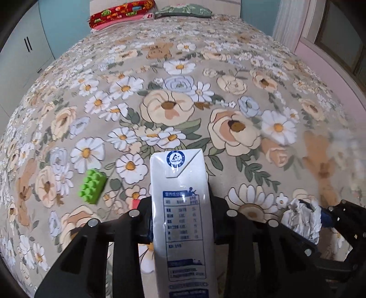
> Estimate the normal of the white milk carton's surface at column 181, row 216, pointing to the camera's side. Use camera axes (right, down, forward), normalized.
(0.02, -0.48, -0.88)
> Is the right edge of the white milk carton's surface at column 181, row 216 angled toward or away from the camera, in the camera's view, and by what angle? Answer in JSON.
{"direction": "away", "degrees": 1}
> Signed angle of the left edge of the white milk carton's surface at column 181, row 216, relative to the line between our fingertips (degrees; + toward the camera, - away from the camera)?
1
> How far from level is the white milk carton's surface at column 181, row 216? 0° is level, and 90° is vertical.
2 degrees
